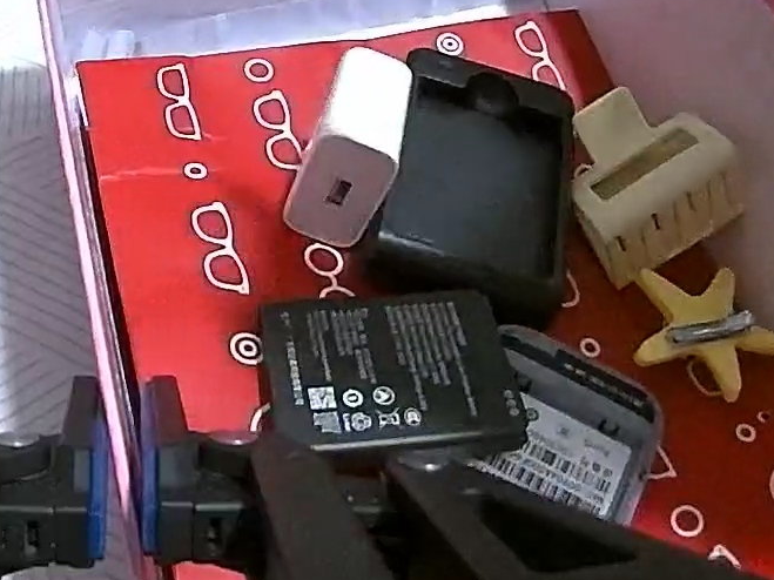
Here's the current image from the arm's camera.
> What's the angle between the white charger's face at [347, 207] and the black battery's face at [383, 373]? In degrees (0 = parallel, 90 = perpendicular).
86 degrees.
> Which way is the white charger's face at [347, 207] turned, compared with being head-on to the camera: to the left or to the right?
Left.
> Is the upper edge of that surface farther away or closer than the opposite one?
Closer.
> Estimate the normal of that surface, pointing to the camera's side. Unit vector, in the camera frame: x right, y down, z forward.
x=-0.14, y=0.68, z=-0.72
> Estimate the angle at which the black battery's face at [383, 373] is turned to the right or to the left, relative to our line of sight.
13 degrees right.
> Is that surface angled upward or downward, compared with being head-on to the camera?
Up.
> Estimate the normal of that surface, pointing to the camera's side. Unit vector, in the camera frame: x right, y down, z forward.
x=0.18, y=-0.64, z=-0.74
